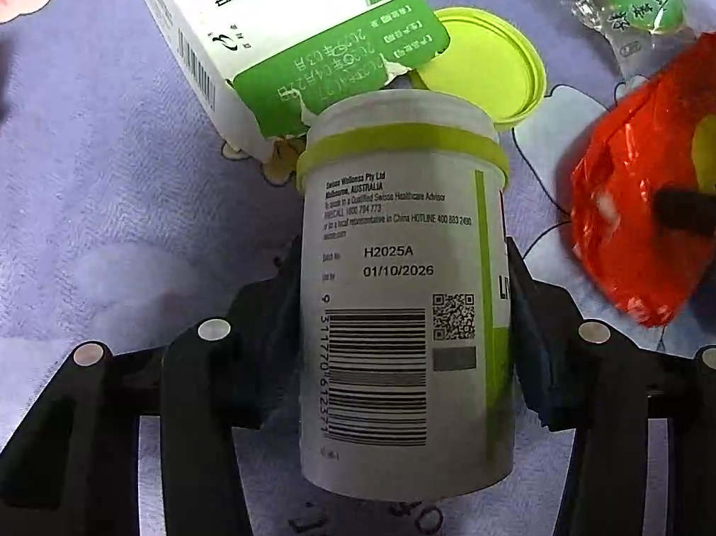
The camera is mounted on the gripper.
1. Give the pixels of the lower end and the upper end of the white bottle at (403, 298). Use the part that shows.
(407, 504) and (400, 88)
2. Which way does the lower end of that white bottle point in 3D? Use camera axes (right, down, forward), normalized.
x=-0.01, y=0.99, z=-0.12
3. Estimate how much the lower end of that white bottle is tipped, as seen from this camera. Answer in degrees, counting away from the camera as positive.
-4
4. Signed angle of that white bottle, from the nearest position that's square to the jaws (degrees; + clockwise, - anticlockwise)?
-1
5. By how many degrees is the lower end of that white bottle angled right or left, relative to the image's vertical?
right by 1°
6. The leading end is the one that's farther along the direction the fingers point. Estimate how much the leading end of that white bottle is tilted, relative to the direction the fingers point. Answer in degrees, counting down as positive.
-51
